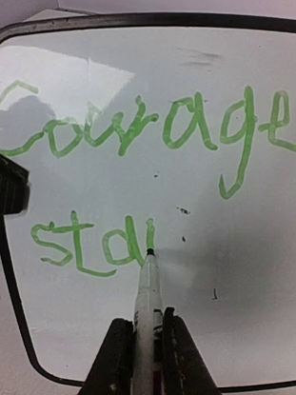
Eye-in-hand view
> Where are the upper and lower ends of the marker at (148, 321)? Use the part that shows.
(149, 248) and (147, 394)
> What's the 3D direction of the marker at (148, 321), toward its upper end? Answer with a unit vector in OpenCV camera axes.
[0.01, -0.23, 0.97]
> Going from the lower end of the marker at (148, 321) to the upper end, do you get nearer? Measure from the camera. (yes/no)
no
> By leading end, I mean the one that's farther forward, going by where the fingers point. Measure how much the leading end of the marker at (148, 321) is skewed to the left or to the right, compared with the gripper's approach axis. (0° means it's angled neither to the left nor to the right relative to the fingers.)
1 deg right
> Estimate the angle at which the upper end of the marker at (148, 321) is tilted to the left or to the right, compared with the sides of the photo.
0 deg
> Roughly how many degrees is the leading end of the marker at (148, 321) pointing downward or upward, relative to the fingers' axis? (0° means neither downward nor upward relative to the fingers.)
18 deg down
